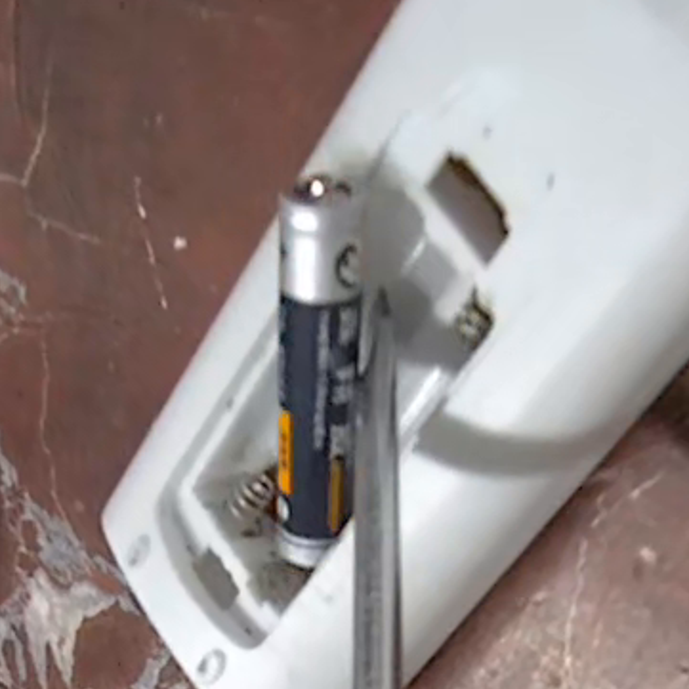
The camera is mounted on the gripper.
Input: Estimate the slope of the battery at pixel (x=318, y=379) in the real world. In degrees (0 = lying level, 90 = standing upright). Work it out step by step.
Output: Ends: upper (x=323, y=174); lower (x=314, y=568)
Axis, lower to upper (right, down, forward): [0.04, -0.96, -0.27]
Up: [-0.62, -0.04, -0.79]
Result: 13 degrees
